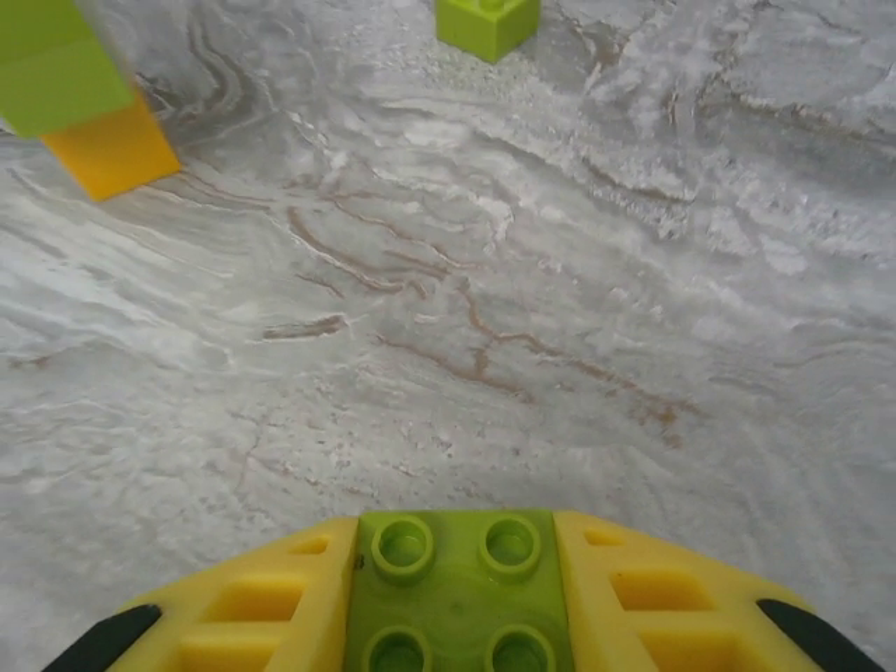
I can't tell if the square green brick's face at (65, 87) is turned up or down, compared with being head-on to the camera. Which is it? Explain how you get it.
Normal (right, down, forward): (0.49, 0.77, -0.41)
Result: Down.

